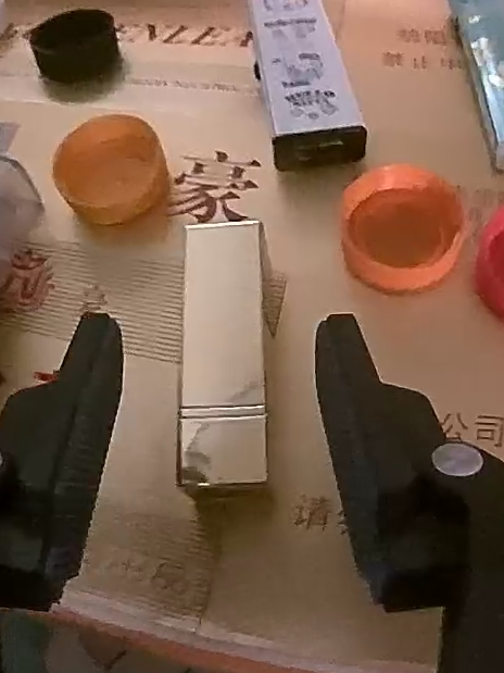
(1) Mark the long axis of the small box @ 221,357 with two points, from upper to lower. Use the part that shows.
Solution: 219,221 and 223,492
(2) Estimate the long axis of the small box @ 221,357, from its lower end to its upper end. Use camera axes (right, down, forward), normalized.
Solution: x=-0.04, y=-0.92, z=0.39
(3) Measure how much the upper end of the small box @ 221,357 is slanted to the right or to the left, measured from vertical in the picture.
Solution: Left by 1 degree.
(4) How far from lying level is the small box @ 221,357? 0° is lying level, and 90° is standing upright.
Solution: 4 degrees.
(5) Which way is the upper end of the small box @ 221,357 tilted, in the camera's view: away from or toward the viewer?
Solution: Away.
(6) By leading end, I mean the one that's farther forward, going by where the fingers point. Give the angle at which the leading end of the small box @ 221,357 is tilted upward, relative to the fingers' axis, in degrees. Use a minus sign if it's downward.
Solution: 37
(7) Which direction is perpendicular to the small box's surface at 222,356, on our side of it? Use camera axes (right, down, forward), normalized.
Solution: x=-0.05, y=-0.38, z=-0.92
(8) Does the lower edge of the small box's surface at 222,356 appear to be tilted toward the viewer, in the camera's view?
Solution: Yes.
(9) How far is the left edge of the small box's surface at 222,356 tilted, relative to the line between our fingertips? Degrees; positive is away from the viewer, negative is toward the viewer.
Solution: 5
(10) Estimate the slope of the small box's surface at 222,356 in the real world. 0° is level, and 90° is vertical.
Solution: 5 degrees.
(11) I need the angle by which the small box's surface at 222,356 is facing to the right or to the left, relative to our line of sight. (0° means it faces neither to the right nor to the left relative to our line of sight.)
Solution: Left by 6 degrees.
